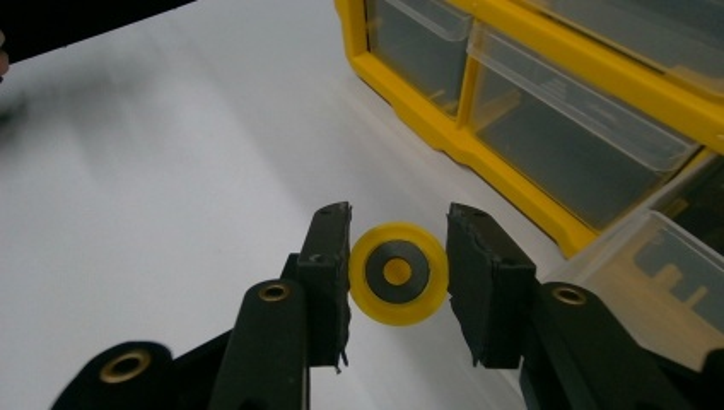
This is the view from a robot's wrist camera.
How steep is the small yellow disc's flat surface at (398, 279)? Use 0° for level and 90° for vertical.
27 deg
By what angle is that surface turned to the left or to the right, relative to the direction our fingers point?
3 deg to the right
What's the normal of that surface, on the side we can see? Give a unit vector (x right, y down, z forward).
(0.05, -0.14, -0.99)
